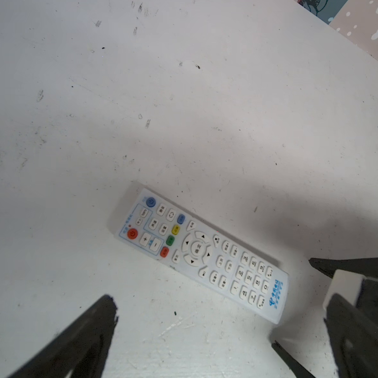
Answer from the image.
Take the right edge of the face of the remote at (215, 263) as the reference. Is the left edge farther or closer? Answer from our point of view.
closer
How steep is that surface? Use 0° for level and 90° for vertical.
7 degrees
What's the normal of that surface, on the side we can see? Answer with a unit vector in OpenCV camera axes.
x=0.18, y=-0.30, z=-0.94
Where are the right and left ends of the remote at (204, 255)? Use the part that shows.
(284, 305) and (129, 209)
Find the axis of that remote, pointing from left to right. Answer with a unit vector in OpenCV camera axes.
x=0.85, y=0.52, z=0.00
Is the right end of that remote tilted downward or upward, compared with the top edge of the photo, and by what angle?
32 degrees down
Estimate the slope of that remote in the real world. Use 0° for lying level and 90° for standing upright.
6 degrees
